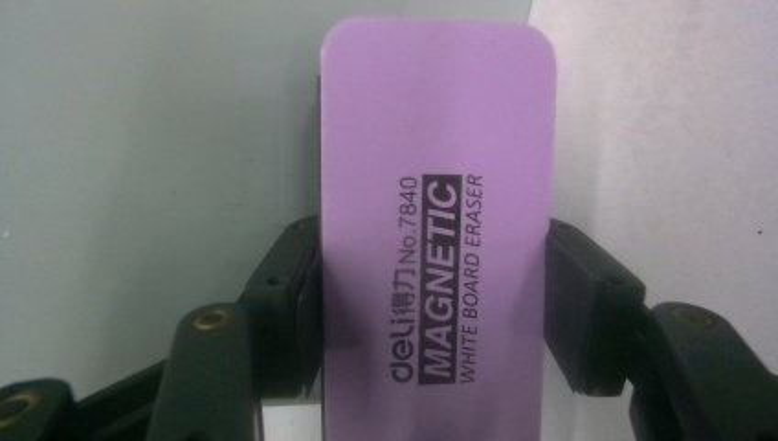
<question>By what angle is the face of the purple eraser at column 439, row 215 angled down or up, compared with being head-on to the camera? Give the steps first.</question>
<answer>Normal (right, down, forward): (0.01, 0.10, -1.00)
Result: 5° down</answer>
